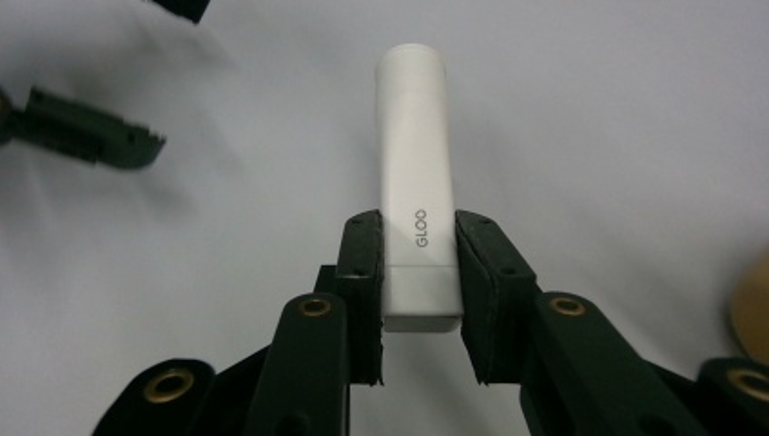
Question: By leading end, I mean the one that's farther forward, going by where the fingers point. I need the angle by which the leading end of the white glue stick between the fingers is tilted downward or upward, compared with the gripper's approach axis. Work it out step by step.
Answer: Ends: upper (408, 44); lower (423, 332)
Axis, lower to upper (right, down, forward): [-0.01, -0.92, 0.38]
Fingers: [-0.01, -0.31, 0.95]
Result: up by 50°

